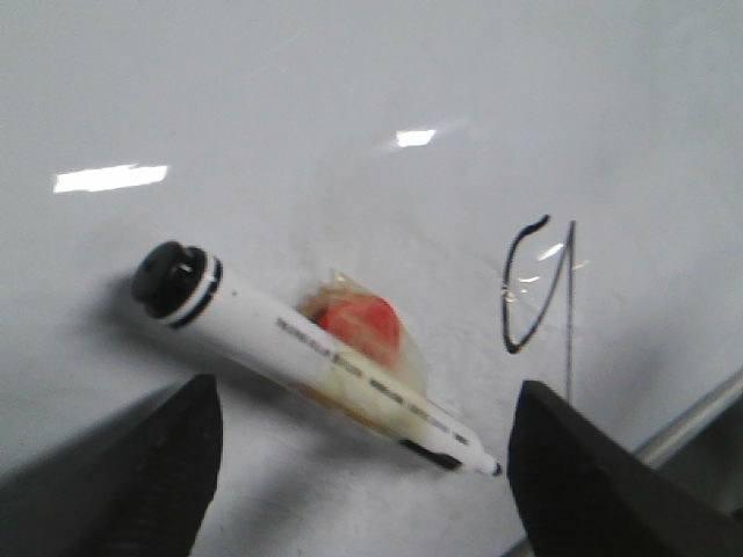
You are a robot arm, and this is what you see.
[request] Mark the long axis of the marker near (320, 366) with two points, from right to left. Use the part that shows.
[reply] (500, 472) and (141, 262)
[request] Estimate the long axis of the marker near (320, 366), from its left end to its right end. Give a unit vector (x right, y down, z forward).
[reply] [0.58, 0.47, 0.66]
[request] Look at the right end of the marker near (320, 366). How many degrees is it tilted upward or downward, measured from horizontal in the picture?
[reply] 30° downward.
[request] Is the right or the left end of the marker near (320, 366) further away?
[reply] The right end.
